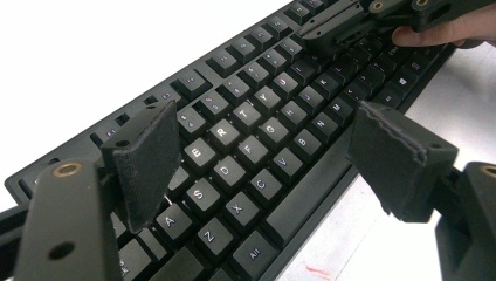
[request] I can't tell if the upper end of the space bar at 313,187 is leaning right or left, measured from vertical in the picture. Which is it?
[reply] Right
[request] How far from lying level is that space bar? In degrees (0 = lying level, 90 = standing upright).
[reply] 0°
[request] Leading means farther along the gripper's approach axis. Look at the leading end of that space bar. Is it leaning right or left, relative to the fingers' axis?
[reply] Right
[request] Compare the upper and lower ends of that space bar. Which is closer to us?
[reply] The lower end
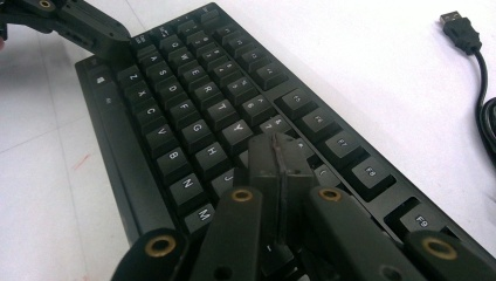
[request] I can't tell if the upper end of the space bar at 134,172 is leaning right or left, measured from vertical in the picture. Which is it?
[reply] Left
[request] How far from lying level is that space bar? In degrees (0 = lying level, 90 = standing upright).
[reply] 1°
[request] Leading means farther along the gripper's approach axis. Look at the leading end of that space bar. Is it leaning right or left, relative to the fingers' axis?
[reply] Left
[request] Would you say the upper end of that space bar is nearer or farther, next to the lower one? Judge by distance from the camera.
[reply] Farther
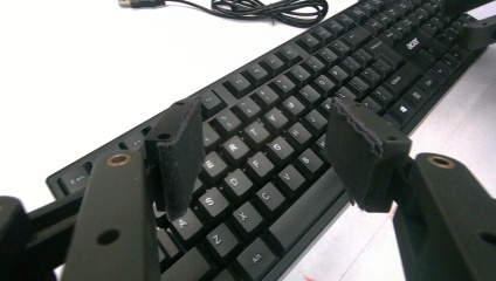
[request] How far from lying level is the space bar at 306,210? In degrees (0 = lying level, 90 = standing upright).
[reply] 0°
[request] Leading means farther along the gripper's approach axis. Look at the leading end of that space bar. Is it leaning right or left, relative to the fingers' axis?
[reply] Right
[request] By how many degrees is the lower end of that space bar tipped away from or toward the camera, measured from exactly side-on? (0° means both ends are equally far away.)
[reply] Toward the camera by 25°
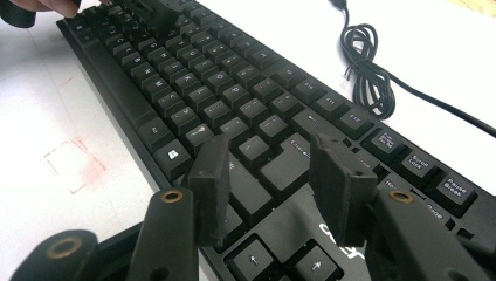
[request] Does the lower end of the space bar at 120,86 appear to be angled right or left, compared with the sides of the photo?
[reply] Right
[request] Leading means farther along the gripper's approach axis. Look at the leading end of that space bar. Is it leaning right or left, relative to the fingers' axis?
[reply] Left
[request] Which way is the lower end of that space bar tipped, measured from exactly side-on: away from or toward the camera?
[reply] Toward the camera
